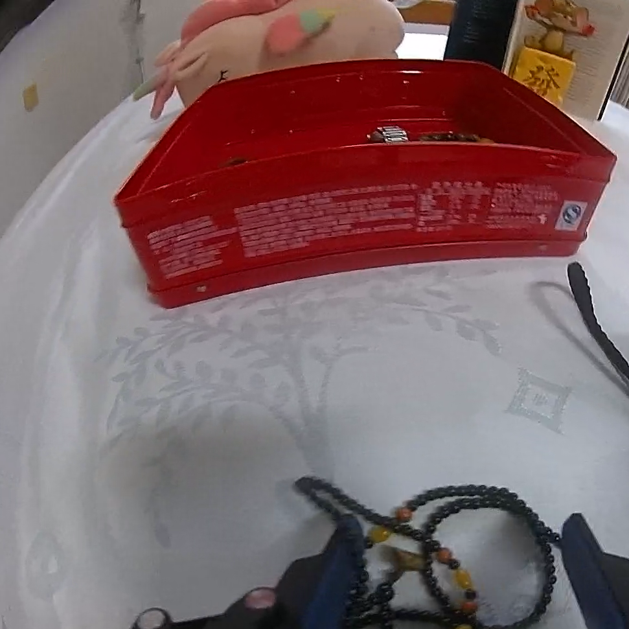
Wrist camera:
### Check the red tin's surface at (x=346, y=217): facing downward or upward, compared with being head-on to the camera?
down

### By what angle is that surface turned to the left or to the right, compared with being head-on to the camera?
right by 6°

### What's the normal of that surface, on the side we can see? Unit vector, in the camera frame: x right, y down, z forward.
[0.07, 0.69, -0.72]

